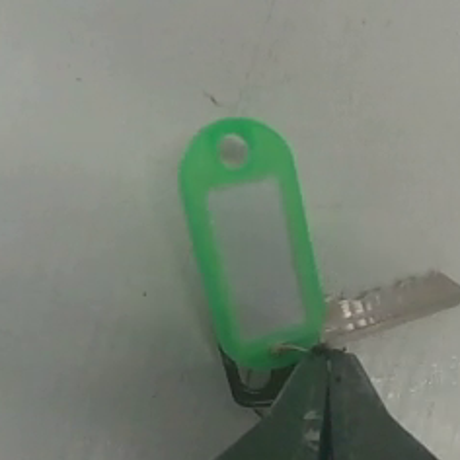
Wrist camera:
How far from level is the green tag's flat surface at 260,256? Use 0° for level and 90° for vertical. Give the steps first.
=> Normal (right, down, forward): x=0.06, y=-0.21, z=-0.98
Up: x=0.02, y=-0.20, z=-0.98
Result: 2 deg
